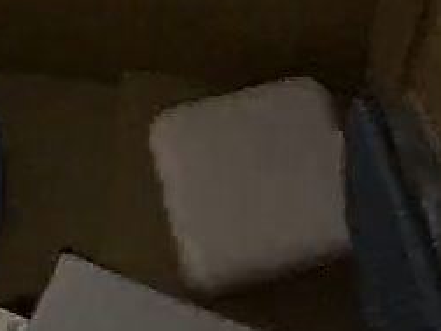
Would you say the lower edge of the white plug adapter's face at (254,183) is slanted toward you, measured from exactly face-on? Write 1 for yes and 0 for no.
1
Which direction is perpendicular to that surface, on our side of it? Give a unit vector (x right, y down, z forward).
x=-0.02, y=-0.26, z=-0.96
